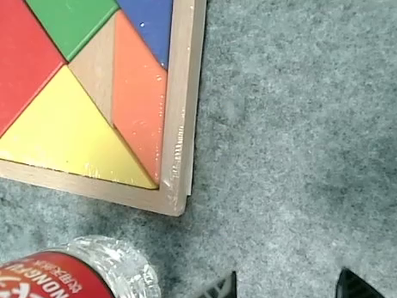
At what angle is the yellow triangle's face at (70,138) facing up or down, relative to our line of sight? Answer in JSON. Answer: {"direction": "down", "degrees": 6}
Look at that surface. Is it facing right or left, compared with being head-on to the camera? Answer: Left.
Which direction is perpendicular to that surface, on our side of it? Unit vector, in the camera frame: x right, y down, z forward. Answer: [-0.42, 0.08, -0.90]
